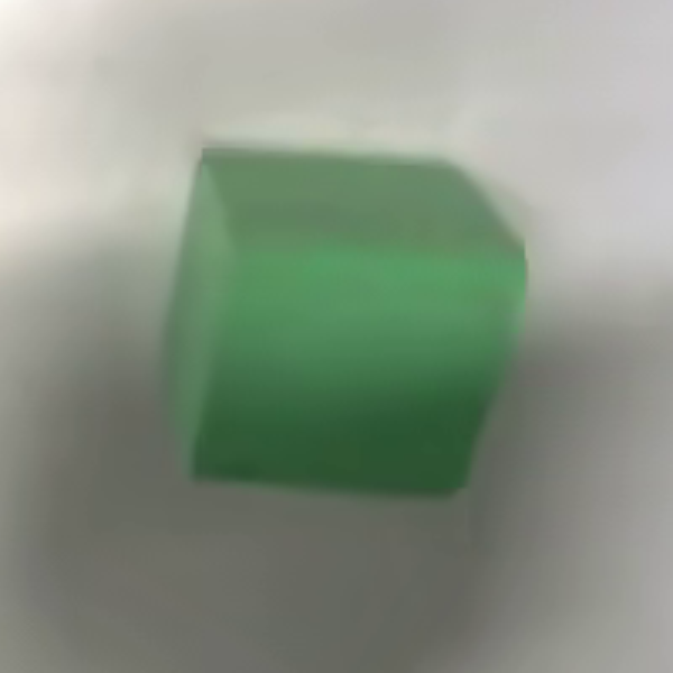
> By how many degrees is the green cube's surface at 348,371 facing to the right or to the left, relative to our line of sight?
13 degrees to the right
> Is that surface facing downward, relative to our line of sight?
Yes
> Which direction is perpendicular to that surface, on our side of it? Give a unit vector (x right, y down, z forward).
(0.19, 0.43, -0.88)
